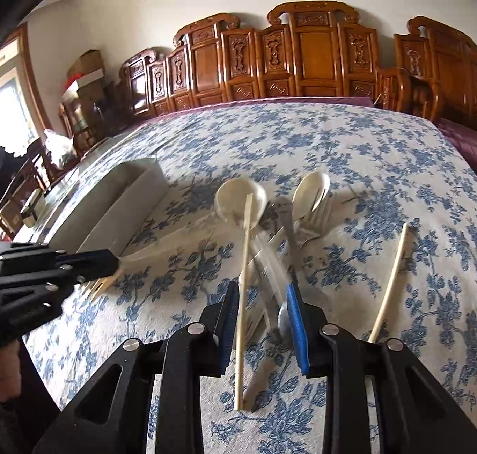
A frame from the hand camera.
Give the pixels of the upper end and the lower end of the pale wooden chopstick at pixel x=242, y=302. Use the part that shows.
x=249, y=193 and x=238, y=410
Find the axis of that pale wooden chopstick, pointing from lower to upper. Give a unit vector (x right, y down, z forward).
(0.08, -0.74, 0.67)
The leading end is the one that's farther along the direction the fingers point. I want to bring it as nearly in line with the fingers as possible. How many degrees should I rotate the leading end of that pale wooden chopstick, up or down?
Turn it down by 35°
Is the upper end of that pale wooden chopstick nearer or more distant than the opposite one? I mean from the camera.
More distant
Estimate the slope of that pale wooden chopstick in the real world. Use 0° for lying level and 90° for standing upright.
1°
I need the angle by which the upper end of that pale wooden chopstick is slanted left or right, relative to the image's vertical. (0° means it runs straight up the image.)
Right by 3°
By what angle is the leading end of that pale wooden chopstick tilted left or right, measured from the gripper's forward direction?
0°
